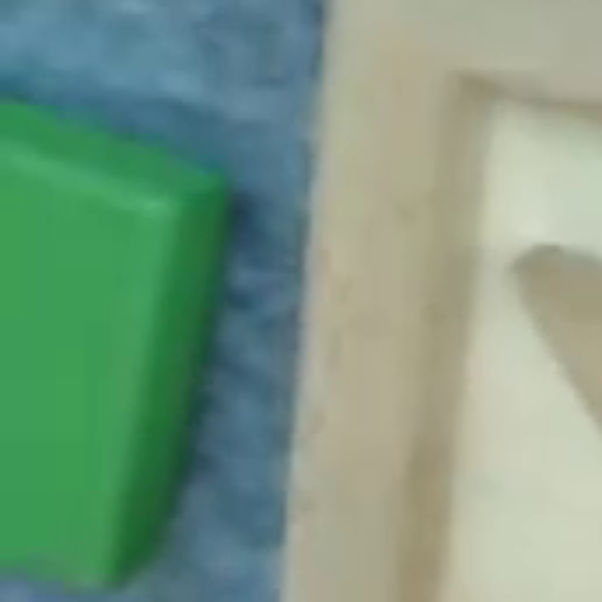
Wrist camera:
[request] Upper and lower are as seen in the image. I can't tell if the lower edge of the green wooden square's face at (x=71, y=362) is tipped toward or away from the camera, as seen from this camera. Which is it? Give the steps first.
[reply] Normal (right, down, forward): (-0.45, 0.35, -0.82)
Result: away from the camera
